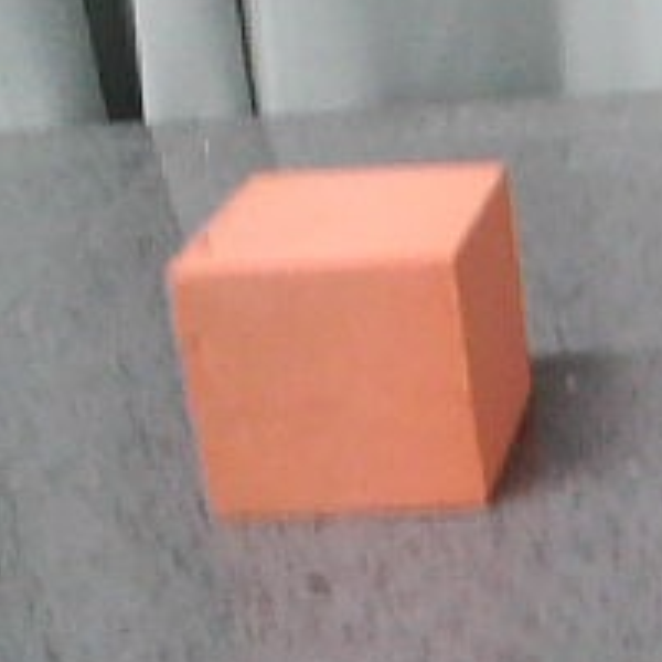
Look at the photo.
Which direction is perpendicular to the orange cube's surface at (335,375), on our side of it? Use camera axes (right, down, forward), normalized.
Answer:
[-0.24, 0.41, -0.88]
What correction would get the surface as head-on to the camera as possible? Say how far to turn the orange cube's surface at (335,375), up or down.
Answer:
turn it 26° up
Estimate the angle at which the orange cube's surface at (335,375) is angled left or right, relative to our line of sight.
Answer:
15° left
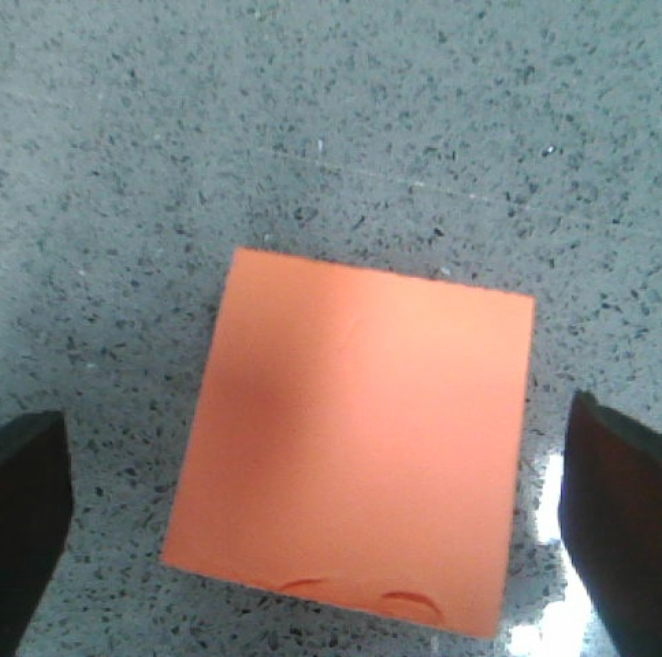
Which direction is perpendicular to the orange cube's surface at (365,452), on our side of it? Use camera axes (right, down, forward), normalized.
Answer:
[-0.07, -0.20, -0.98]
